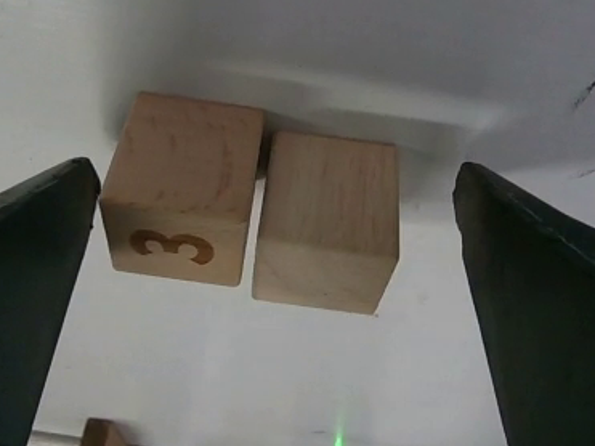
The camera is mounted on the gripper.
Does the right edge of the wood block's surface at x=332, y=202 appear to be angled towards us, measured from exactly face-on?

Nope

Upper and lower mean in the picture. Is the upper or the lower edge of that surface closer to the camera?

The lower edge

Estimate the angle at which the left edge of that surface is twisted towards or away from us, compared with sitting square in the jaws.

7° towards us

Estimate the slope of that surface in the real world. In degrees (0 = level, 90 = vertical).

88°

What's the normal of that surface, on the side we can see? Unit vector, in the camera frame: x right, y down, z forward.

[0.12, -0.52, -0.84]

